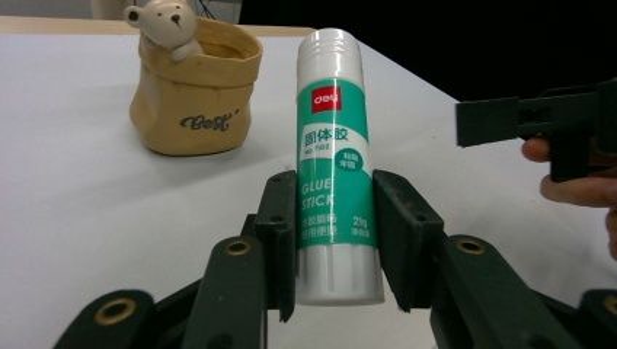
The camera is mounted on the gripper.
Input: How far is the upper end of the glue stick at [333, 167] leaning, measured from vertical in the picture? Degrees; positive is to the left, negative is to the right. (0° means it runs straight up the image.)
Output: 2
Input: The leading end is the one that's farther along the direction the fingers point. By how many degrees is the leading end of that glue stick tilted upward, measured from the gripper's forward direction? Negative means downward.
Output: 49
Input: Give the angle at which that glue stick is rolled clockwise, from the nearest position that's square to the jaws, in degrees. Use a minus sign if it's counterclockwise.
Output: 0
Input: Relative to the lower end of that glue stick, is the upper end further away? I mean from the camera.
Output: Yes
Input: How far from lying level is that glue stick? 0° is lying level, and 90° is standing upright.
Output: 26°
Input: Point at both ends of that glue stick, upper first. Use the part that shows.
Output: [329, 28] and [337, 304]
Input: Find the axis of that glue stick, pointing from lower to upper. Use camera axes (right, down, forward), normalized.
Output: (0.01, -0.92, 0.40)
